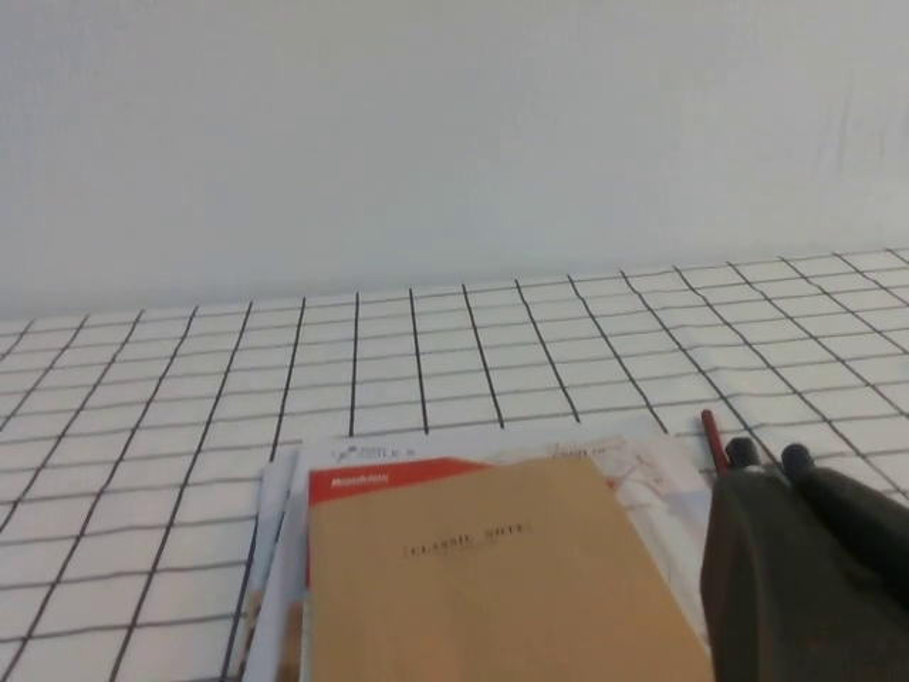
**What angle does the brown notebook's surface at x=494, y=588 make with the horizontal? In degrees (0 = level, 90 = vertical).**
2 degrees.

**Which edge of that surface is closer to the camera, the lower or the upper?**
The lower edge.

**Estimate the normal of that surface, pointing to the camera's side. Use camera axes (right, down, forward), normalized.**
(-0.10, -0.91, -0.41)

